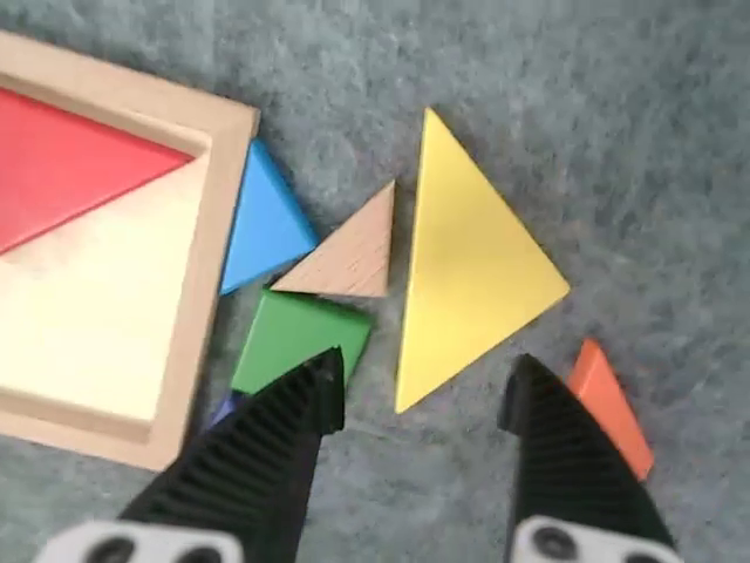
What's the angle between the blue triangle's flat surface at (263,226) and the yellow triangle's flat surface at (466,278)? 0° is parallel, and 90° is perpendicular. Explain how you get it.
Normal (right, down, forward): x=-0.01, y=0.33, z=-0.94
Other normal: x=0.00, y=0.34, z=-0.94
Result: 1 degree.
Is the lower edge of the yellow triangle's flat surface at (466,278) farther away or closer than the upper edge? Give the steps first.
Normal (right, down, forward): x=0.00, y=0.34, z=-0.94
Result: Farther away.
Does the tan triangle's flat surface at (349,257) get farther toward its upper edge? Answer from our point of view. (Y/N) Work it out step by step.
Normal (right, down, forward): x=0.00, y=0.33, z=-0.95
Result: N
